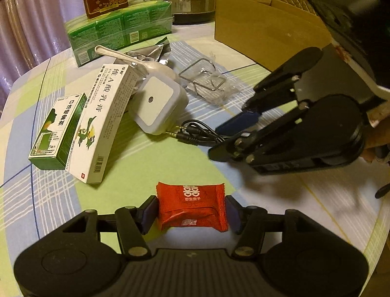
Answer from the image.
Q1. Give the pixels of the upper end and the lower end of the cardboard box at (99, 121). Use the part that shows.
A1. (125, 63) and (81, 181)

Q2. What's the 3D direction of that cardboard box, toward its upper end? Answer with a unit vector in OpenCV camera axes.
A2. x=0.33, y=-0.94, z=0.07

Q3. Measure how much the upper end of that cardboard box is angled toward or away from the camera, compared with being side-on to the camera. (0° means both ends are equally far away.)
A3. Away by 2°

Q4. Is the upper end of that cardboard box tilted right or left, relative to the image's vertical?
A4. Right

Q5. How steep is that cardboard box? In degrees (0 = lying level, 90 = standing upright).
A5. 29°

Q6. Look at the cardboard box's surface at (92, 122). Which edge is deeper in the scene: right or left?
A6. Left

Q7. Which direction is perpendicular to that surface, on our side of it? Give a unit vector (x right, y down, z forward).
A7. x=-0.22, y=-0.14, z=-0.97

